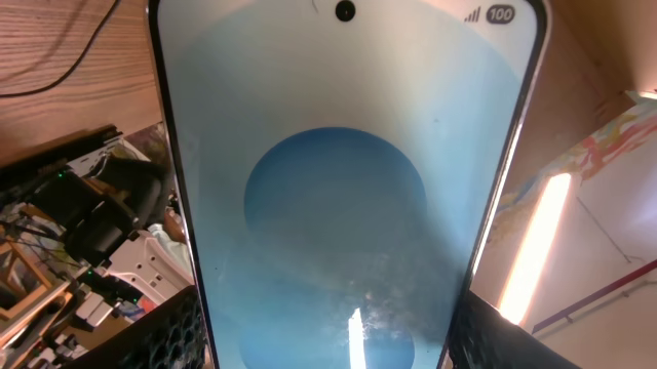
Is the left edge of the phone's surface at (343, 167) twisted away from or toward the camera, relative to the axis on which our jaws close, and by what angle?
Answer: 3 deg away
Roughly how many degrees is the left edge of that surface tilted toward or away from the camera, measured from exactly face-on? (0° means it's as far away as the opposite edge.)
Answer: 1 deg away
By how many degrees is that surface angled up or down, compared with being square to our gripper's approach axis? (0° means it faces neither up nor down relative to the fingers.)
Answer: 1 deg down
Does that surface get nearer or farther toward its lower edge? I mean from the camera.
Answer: farther
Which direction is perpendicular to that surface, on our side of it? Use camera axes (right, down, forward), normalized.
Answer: [-0.05, 0.45, -0.89]
